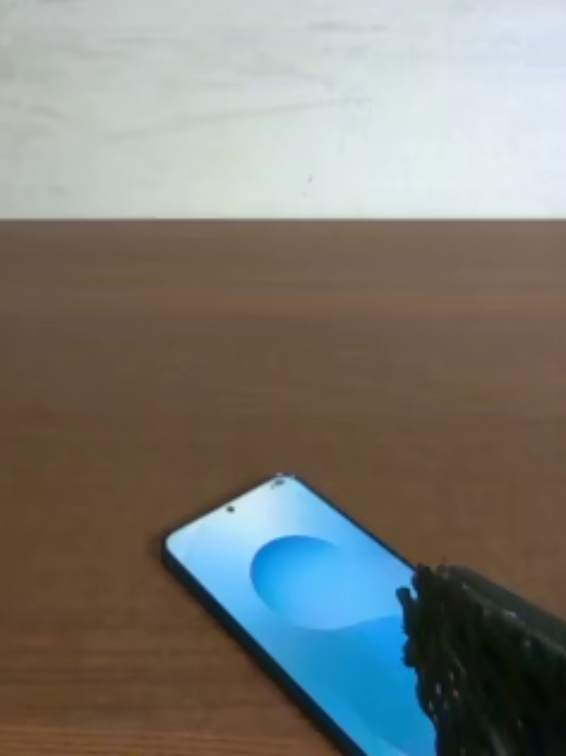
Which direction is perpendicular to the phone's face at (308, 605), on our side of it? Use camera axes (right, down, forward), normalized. [0.11, -0.81, -0.57]
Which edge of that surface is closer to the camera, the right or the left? left
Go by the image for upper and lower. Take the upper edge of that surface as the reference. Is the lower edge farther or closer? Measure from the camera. closer
